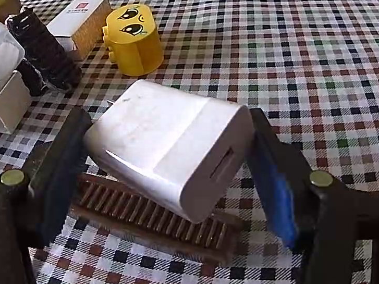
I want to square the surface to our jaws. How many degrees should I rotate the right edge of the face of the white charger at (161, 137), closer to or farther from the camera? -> turn it farther from the camera by 22 deg
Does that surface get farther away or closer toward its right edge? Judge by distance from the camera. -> closer
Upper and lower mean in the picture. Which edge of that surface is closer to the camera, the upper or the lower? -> the lower edge
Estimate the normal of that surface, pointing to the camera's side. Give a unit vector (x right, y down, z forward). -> (-0.32, -0.59, -0.74)
